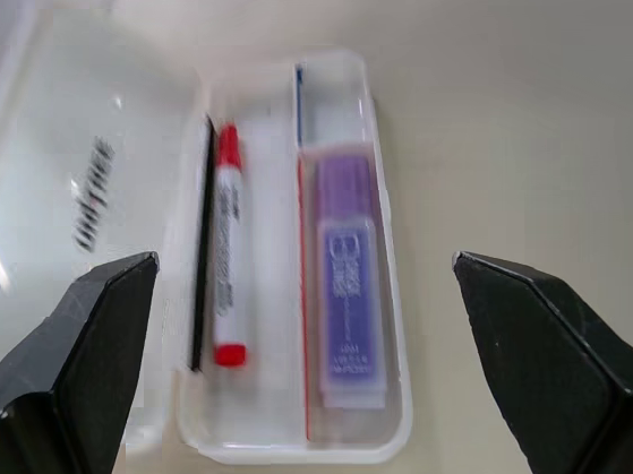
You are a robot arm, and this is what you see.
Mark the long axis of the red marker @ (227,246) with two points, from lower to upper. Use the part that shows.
(227,367) and (229,124)
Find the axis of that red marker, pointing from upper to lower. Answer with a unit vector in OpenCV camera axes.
x=0.08, y=0.89, z=-0.45
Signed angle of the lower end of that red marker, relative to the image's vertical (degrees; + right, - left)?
0
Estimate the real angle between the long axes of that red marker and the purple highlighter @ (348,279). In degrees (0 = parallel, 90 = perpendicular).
4°.
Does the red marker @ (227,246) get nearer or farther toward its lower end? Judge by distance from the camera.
Nearer.
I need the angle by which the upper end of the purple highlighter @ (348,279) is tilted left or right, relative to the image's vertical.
2° left.
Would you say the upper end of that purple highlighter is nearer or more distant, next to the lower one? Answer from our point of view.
More distant.
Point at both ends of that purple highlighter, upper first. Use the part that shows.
(343,155) and (354,409)
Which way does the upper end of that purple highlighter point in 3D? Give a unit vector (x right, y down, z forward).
x=-0.01, y=-0.88, z=0.47
